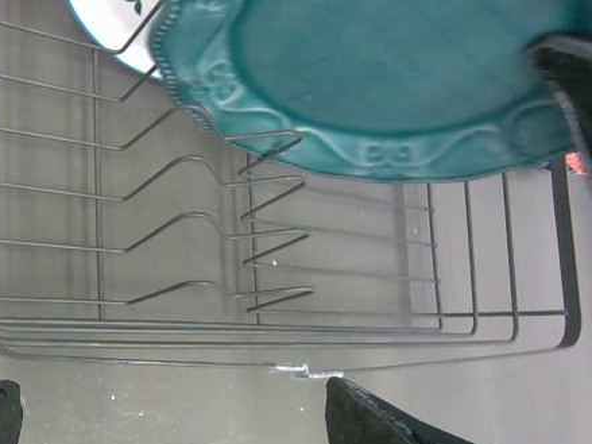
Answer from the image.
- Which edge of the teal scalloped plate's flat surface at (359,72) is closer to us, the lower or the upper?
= The upper edge
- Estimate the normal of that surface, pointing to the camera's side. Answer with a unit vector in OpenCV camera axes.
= x=-0.18, y=0.77, z=-0.61
